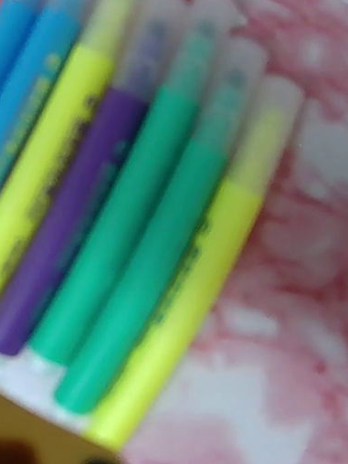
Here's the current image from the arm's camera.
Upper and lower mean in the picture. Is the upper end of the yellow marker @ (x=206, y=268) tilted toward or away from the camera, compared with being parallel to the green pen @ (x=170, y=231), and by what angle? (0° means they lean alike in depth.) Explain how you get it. Ends: upper (x=289, y=80); lower (x=97, y=443)
Axis, lower to upper (right, down, forward): x=0.46, y=-0.89, z=0.00
Other ends: upper (x=250, y=41); lower (x=66, y=410)
Other axis, lower to upper: x=0.45, y=-0.89, z=0.00
Result: 0 deg.
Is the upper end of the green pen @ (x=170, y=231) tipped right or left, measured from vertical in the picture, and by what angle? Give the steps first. Ends: upper (x=250, y=41); lower (x=66, y=410)
Result: Right by 27 deg.
